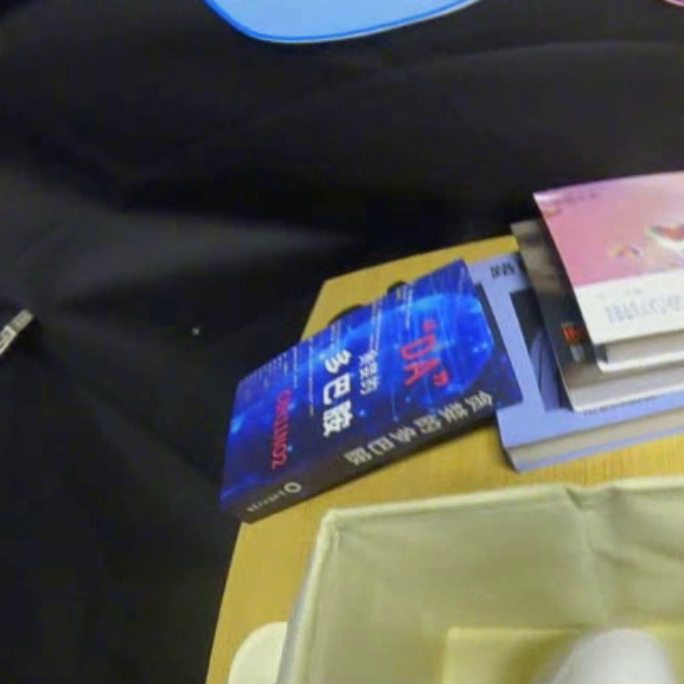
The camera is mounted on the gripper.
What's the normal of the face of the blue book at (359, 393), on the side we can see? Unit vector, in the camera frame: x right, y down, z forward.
[-0.62, -0.59, -0.51]
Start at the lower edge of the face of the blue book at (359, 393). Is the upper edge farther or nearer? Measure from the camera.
Farther.
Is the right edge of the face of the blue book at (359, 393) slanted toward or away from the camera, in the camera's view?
Toward the camera.
